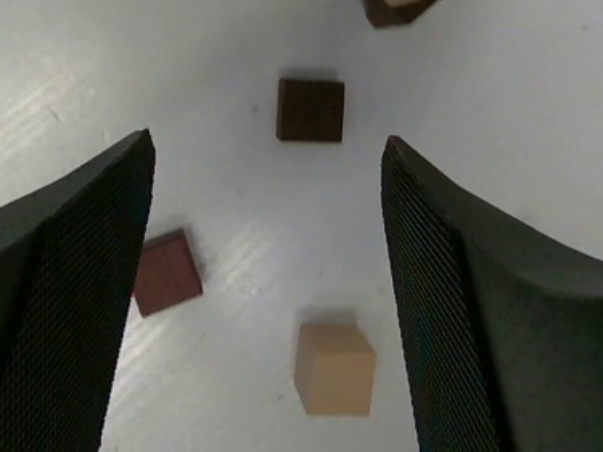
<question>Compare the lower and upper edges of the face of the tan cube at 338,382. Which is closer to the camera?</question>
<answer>Upper</answer>
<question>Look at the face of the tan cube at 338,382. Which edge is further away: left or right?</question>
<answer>Right</answer>
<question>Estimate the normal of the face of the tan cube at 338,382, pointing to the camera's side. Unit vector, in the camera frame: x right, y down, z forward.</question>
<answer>x=0.19, y=0.24, z=-0.95</answer>
